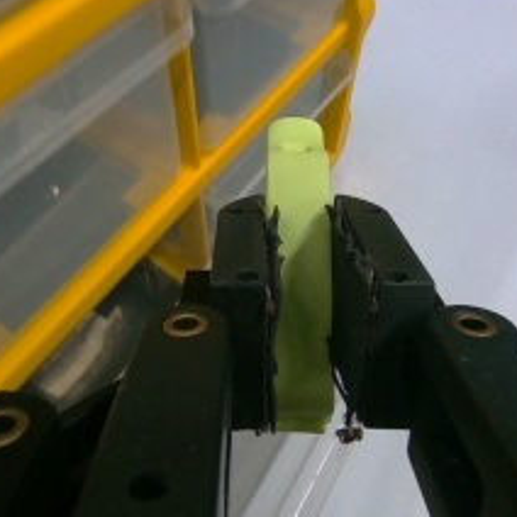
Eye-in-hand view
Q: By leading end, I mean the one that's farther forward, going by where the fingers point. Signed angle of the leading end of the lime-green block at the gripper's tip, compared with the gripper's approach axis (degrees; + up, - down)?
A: 56
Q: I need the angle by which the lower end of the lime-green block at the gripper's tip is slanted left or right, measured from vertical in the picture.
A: 2° right
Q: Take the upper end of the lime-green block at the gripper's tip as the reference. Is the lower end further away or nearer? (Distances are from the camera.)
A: nearer
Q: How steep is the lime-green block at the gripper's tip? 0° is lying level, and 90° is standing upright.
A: 17°
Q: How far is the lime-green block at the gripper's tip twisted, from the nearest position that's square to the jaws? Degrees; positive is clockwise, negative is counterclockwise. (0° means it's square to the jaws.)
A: 0
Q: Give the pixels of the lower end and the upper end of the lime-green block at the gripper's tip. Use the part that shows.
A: (308, 432) and (298, 117)
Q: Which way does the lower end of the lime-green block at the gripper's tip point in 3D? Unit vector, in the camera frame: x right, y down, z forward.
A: x=0.01, y=0.97, z=-0.23
